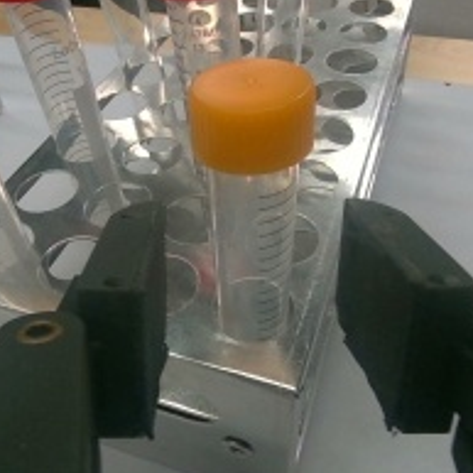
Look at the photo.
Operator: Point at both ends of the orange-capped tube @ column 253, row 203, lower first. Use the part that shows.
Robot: column 252, row 342 and column 253, row 59
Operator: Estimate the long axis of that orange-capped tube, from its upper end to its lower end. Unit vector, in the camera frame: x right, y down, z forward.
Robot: x=0.02, y=0.71, z=0.71
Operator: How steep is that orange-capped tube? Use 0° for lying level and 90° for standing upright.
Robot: 89 deg
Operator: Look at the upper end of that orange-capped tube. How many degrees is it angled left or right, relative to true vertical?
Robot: right by 1 deg
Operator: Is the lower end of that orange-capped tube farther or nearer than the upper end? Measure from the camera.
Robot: farther
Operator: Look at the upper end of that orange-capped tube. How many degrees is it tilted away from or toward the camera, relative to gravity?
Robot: away from the camera by 1 deg
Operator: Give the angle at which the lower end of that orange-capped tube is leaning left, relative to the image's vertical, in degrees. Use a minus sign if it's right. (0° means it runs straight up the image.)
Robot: 0
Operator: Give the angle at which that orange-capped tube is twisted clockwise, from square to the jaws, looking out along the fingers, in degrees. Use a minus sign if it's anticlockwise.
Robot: -4
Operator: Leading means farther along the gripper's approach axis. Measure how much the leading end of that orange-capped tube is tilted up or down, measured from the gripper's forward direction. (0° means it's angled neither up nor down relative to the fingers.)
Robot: down by 61 deg
